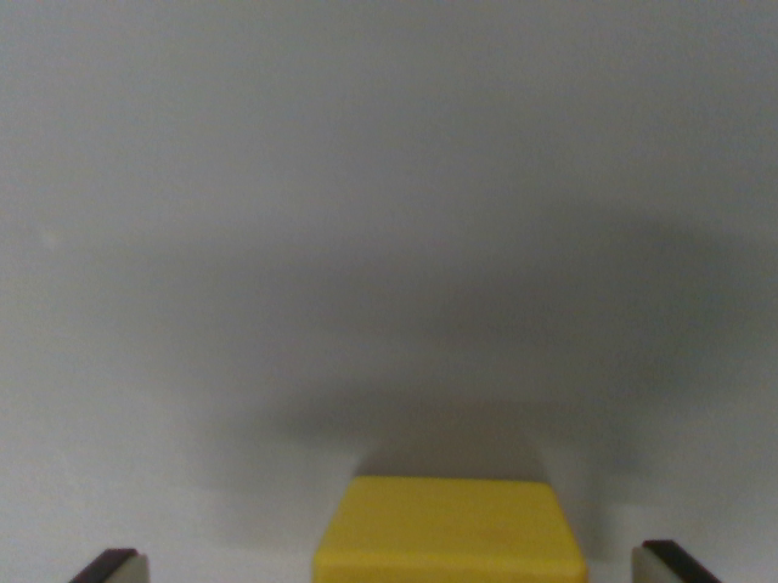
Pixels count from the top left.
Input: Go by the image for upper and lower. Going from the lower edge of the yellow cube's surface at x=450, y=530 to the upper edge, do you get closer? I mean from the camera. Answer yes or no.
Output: No
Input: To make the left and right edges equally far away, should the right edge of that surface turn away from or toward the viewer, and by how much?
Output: Turn it toward the viewer by 4°
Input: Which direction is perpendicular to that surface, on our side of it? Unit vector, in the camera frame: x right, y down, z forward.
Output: x=0.01, y=-0.99, z=-0.10
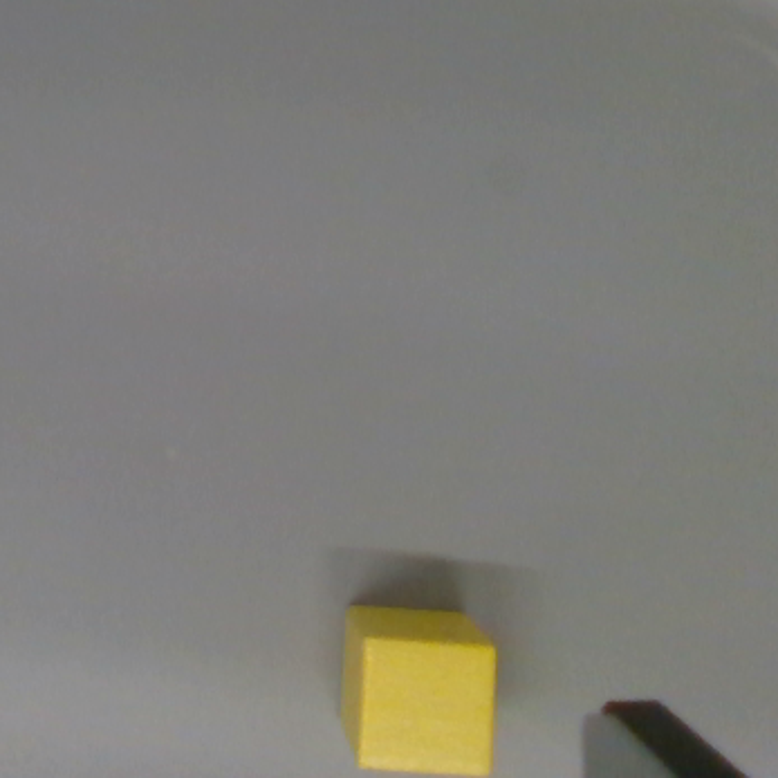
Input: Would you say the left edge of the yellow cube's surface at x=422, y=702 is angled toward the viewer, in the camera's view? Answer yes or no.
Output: Yes
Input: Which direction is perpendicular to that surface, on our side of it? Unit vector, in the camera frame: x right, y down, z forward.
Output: x=0.19, y=-0.04, z=-0.98
